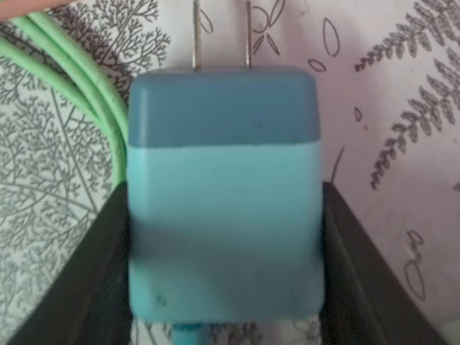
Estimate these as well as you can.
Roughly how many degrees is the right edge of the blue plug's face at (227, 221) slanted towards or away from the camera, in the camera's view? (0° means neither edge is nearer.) Away by 1°.
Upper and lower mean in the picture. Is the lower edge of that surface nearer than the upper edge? No.
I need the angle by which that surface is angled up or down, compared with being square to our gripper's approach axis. Up by 35°.
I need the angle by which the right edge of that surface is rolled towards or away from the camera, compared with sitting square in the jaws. 0°.
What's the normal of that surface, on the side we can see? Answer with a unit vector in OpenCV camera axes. (0.02, 0.28, -0.96)
